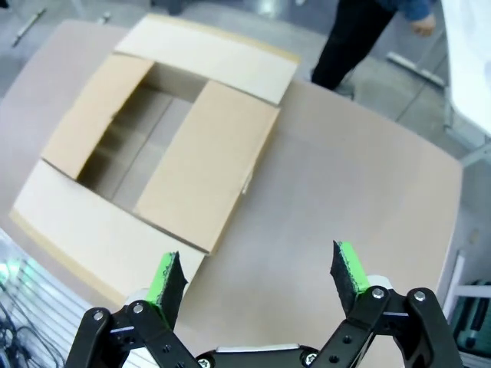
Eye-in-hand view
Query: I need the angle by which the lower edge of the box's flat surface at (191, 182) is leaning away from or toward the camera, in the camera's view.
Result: 17° toward the camera
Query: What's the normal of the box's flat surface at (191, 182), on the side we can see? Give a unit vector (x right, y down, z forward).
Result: x=0.02, y=-0.28, z=-0.96
